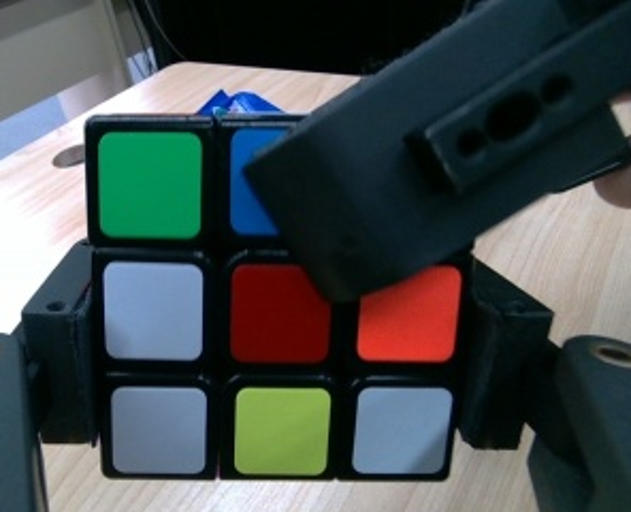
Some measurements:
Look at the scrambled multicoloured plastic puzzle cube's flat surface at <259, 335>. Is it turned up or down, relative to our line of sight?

down

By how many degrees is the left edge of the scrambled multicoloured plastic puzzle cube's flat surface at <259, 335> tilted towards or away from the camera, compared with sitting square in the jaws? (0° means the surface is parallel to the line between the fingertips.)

away by 3°

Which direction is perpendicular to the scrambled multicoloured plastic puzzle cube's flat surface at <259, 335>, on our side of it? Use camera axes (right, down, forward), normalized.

(0.15, 0.18, -0.97)

